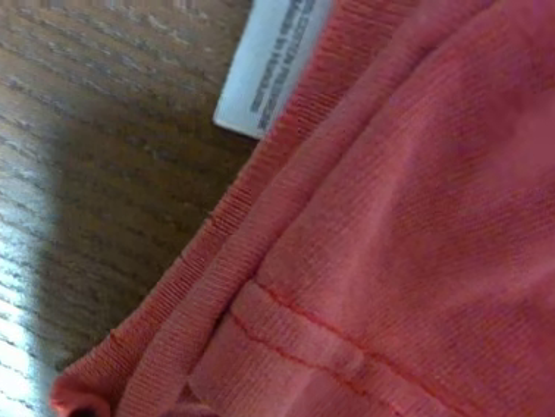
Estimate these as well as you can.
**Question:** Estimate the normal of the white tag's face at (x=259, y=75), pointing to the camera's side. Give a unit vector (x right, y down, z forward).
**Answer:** [0.21, 0.21, -0.95]

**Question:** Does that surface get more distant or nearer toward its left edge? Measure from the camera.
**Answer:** nearer

